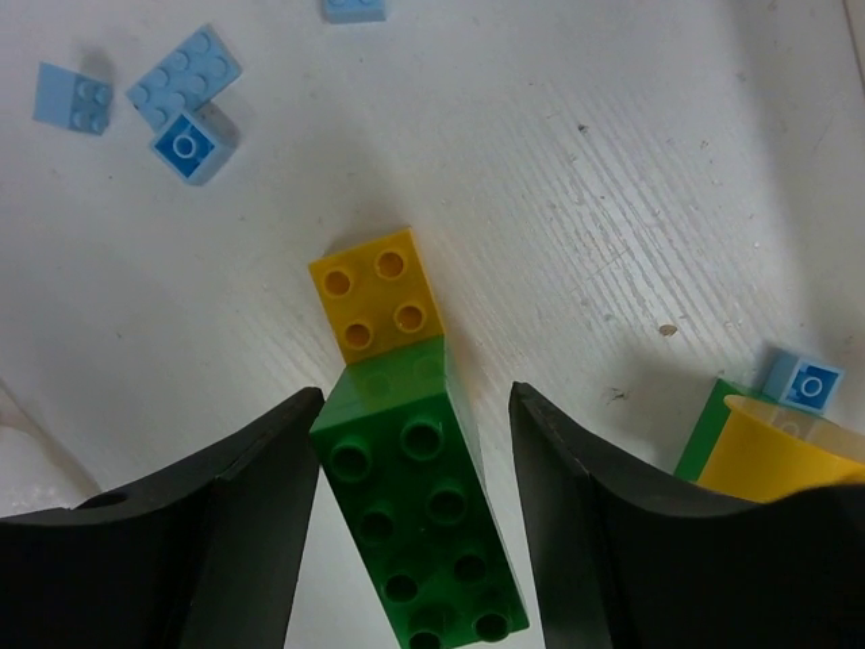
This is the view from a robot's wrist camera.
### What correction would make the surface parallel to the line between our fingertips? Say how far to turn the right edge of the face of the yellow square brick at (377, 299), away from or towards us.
turn it away from us by 1 degree

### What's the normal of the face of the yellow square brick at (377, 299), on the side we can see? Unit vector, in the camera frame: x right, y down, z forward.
x=-0.02, y=0.16, z=-0.99

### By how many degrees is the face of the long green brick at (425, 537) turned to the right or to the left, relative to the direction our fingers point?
to the right by 1 degree

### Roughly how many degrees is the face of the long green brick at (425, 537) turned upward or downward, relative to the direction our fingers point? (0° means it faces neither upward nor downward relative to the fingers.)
upward by 38 degrees

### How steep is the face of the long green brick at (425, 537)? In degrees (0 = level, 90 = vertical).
2 degrees

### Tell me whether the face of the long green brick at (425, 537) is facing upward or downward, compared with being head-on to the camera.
downward

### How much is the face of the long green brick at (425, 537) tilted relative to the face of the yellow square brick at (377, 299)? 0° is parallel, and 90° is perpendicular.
3 degrees

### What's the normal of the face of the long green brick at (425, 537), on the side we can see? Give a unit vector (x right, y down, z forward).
x=0.01, y=0.20, z=-0.98

